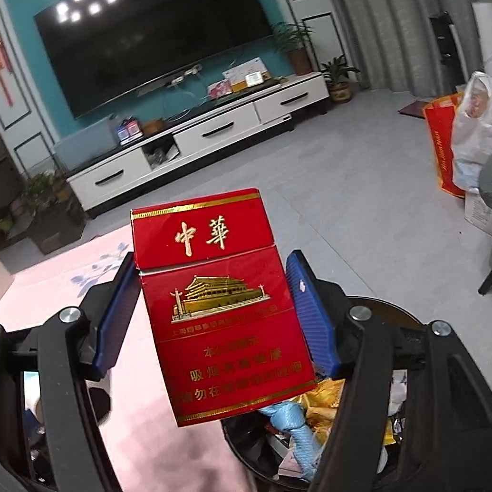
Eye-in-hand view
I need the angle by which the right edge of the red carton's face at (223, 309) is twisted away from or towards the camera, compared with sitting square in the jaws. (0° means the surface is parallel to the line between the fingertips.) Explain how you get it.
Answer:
Normal (right, down, forward): [0.18, -0.30, -0.94]
Line between the fingertips: [1.00, -0.01, 0.10]
Result: away from the camera by 5°
